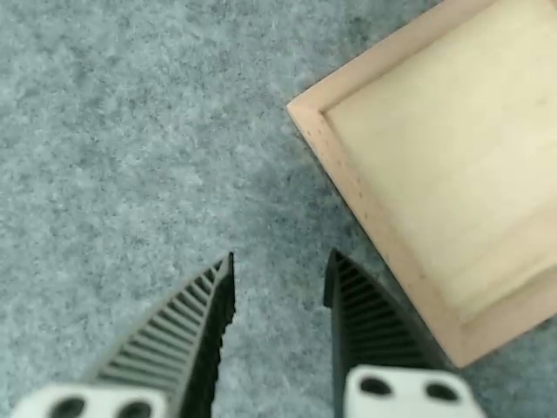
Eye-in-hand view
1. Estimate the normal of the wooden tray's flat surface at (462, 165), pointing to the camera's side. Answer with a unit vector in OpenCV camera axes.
x=-0.10, y=-0.05, z=-0.99
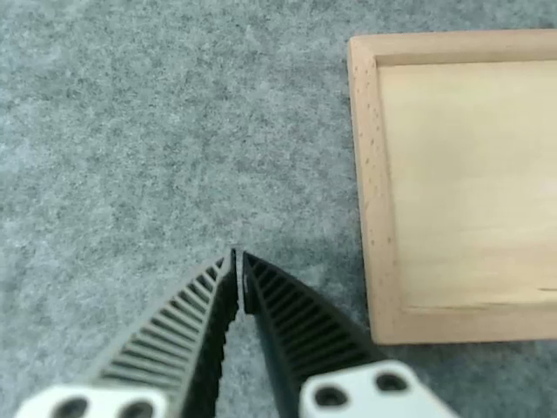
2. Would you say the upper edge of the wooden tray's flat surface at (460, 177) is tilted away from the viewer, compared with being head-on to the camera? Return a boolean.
True
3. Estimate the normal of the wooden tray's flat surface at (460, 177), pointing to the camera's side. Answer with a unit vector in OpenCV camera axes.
x=-0.01, y=-0.25, z=-0.97
